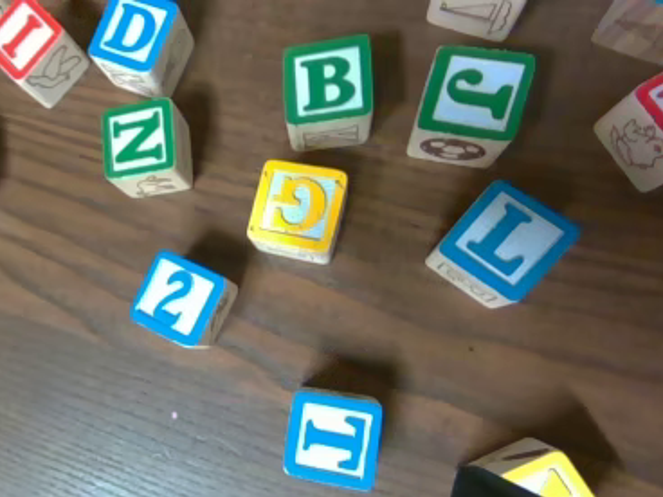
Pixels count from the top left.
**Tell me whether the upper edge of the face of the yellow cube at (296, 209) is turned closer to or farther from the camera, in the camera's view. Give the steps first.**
Normal (right, down, forward): x=-0.01, y=-0.16, z=-0.99
Result: Farther.

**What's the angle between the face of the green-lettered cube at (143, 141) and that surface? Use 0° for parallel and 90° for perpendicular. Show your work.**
Normal (right, down, forward): x=-0.01, y=-0.16, z=-0.99
Other normal: x=-0.01, y=-0.16, z=-0.99
Result: 1 deg.

